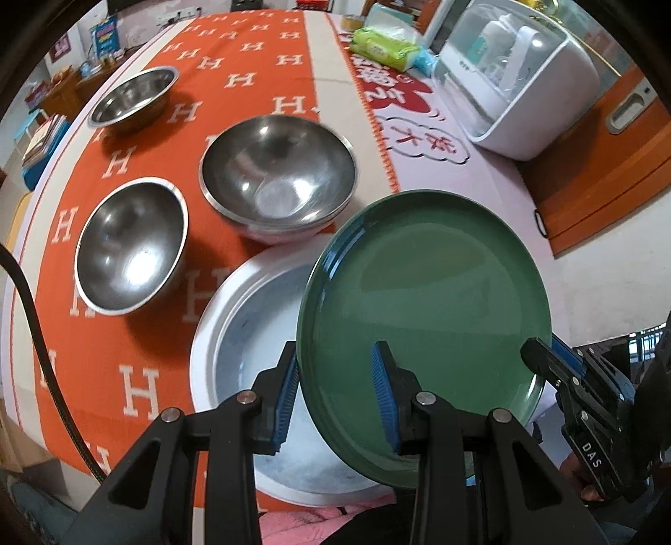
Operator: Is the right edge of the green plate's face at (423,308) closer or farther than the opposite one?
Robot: Farther
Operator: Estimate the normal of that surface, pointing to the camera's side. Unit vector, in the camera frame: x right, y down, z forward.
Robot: (0.13, -0.18, -0.98)
